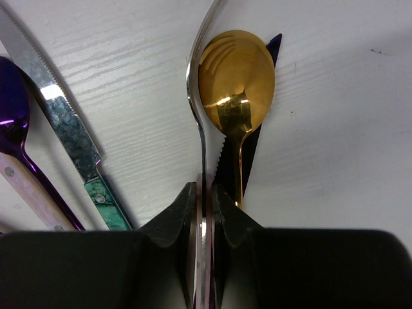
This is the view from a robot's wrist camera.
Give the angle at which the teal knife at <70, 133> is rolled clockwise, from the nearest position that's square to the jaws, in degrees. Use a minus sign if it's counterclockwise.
-27
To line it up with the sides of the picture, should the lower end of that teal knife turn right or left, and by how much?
Turn it left by 28°
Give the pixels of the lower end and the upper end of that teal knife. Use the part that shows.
<124, 233> and <0, 3>
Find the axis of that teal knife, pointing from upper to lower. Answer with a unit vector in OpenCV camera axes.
[0.39, 0.90, 0.21]
